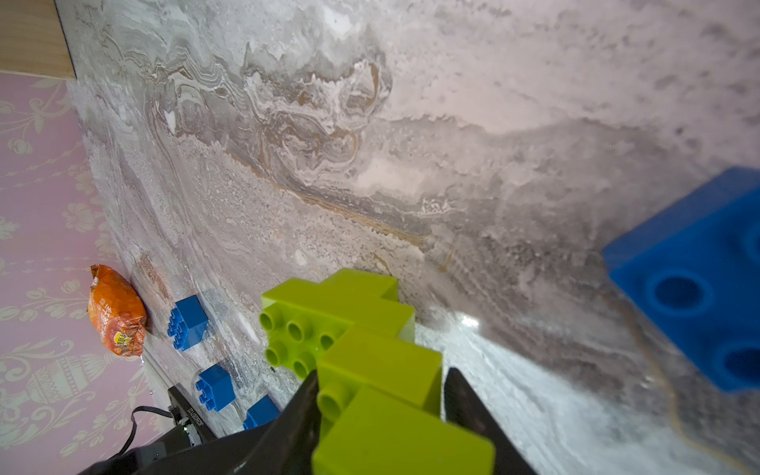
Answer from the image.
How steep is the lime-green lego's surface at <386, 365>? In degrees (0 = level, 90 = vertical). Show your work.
Normal (right, down, forward): (-0.02, -0.91, -0.41)
Up: (-0.57, 0.26, -0.78)
Result: 84 deg

